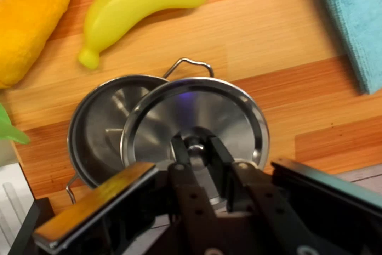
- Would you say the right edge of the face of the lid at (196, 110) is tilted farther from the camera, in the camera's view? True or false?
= True
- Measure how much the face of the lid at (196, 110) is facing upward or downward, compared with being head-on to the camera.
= 9 deg down
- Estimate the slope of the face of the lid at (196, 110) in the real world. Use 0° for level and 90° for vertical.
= 8 deg
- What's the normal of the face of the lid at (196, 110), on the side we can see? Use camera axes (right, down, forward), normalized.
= (0.14, 0.22, -0.97)
